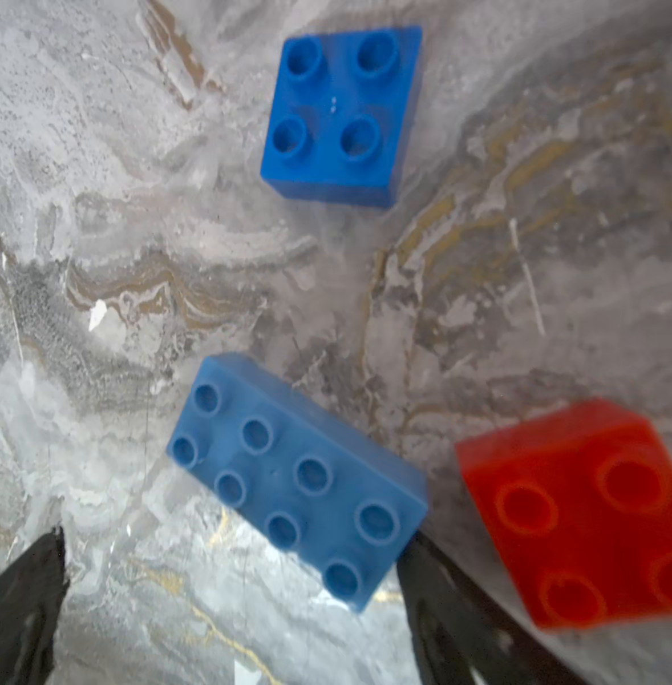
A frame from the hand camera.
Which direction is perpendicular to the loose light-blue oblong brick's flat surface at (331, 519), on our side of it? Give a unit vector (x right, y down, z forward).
[-0.20, 0.06, -0.98]
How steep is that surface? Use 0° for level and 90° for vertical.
1 degree
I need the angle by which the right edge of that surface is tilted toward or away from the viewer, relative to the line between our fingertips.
26 degrees toward
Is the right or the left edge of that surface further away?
Left
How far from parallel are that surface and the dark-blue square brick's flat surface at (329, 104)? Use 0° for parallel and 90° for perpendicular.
0 degrees
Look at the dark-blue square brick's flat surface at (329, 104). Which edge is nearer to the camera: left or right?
Right
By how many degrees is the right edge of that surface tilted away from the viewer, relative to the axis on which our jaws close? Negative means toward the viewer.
-26
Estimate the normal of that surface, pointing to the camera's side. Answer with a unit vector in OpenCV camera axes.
[-0.21, 0.07, -0.98]
